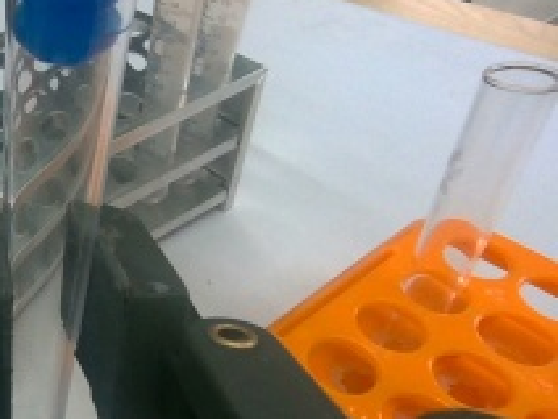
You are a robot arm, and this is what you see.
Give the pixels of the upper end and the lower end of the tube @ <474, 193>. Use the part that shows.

<525, 65> and <429, 307>

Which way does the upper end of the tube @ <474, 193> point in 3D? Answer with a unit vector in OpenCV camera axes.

x=0.04, y=-0.74, z=-0.67

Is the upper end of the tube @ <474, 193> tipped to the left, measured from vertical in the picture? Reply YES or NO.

NO

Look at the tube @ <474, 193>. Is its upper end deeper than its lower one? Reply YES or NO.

NO

